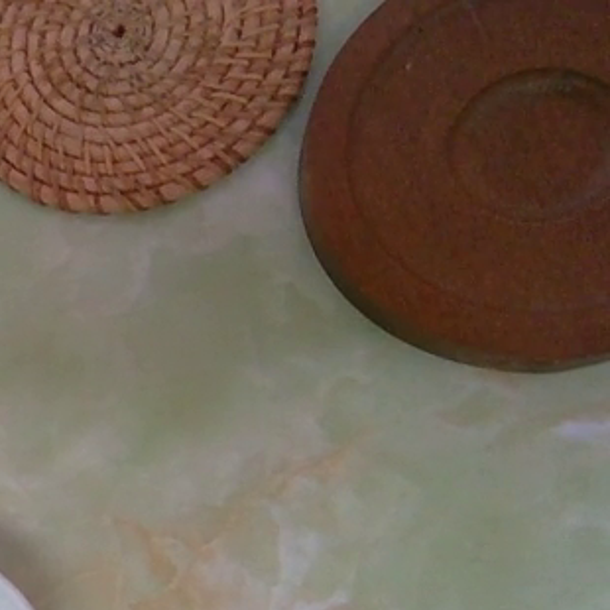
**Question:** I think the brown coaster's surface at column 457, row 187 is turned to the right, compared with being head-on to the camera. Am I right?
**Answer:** yes

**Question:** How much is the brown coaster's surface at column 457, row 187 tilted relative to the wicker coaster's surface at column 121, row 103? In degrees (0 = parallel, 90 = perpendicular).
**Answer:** 1 degree

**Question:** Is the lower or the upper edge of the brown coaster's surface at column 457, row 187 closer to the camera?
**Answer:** lower

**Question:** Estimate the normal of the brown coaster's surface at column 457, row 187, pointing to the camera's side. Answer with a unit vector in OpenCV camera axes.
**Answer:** [0.12, -0.29, -0.95]

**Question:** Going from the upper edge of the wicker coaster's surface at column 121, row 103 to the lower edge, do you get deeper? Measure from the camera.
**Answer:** no

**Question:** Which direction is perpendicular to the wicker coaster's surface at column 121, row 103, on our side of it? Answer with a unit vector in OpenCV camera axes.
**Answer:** [0.10, -0.30, -0.95]

